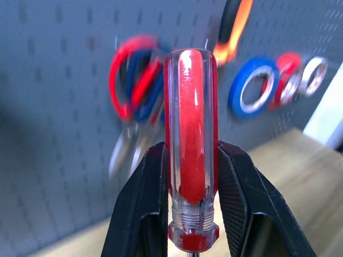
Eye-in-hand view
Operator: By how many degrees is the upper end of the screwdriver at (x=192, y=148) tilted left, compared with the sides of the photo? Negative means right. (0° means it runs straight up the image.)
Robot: 1
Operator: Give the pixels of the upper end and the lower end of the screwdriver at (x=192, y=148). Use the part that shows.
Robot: (x=191, y=48) and (x=193, y=256)
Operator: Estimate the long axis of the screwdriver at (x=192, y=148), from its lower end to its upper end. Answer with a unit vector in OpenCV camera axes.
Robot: (-0.02, -1.00, -0.04)
